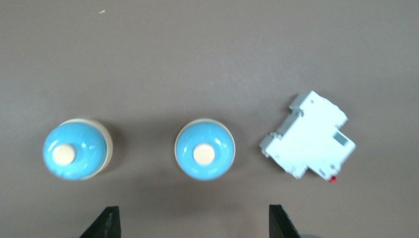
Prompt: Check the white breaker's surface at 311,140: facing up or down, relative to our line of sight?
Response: down

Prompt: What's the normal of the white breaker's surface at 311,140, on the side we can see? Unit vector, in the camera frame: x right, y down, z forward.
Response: [-0.02, 0.08, -1.00]

